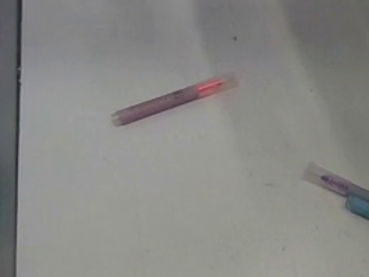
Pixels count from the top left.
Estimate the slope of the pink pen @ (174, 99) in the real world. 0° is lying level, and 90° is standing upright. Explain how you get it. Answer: Ends: left (112, 120); right (235, 78)
Axis, right to left (right, down, forward): (-0.90, 0.34, -0.28)
Up: (-0.10, -0.75, -0.66)
Result: 2°
